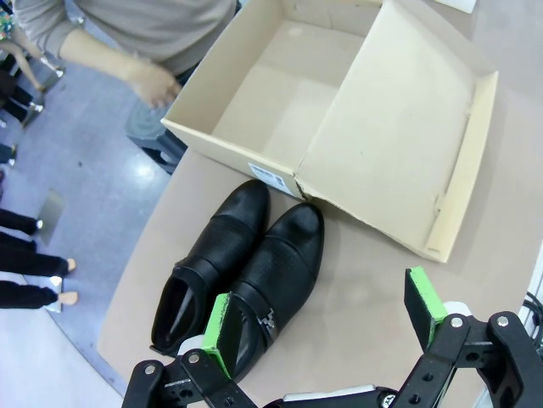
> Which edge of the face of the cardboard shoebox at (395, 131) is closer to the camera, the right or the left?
the left edge
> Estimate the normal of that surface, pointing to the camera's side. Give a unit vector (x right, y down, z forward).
(0.30, 0.01, -0.96)
